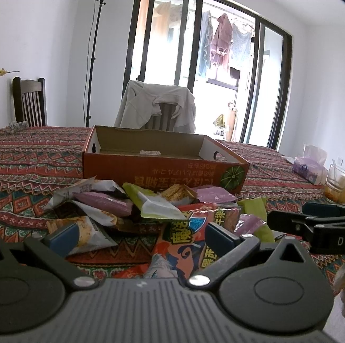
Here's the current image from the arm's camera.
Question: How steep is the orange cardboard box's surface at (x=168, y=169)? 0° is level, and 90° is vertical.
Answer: 89 deg

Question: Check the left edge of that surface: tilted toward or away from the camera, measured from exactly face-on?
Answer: toward the camera

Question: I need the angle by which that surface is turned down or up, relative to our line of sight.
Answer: 26 deg down

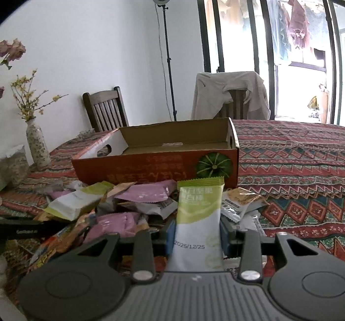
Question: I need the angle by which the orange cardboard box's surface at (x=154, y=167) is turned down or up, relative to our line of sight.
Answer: 30 deg down

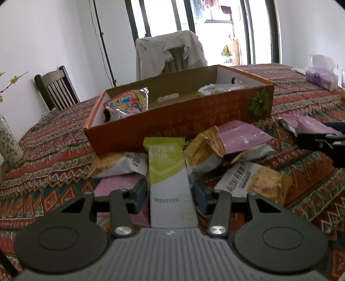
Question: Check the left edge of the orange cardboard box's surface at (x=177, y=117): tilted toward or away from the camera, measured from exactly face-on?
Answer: toward the camera

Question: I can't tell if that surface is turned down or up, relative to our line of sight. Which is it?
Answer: down

